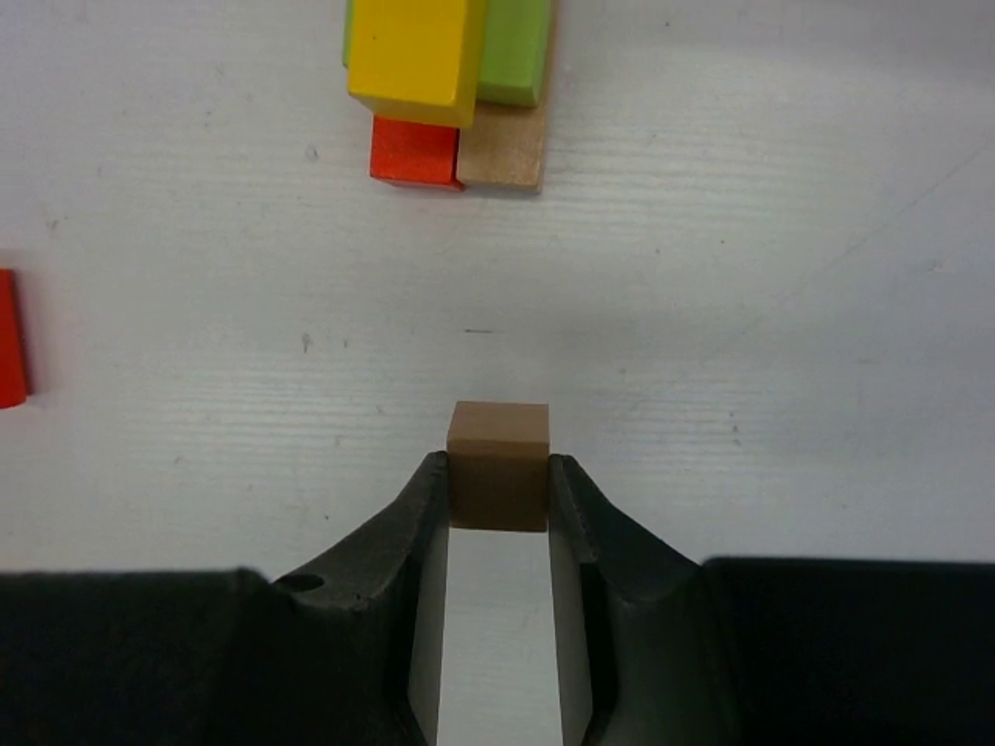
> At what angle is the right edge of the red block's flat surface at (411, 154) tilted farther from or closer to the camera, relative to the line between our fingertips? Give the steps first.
Normal (right, down, forward): [-0.09, 0.22, -0.97]
Line between the fingertips: [1.00, 0.00, -0.02]
Result: closer to the camera by 4°
